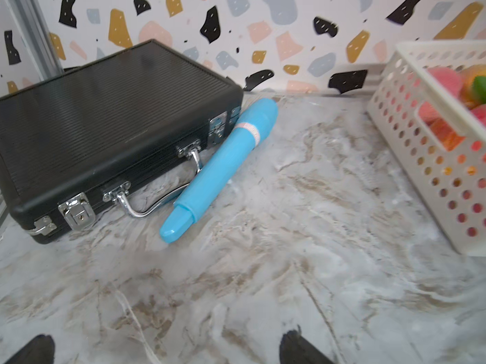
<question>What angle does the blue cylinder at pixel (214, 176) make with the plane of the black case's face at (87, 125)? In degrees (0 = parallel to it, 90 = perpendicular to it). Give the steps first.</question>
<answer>Ends: upper (273, 101); lower (164, 240)
Axis, lower to upper (right, down, forward): [0.46, -0.64, 0.61]
Other normal: [0.19, -0.66, -0.72]
Result: 4°</answer>
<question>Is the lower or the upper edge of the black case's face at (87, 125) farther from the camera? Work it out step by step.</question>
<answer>Normal (right, down, forward): [0.19, -0.66, -0.72]
Result: upper</answer>
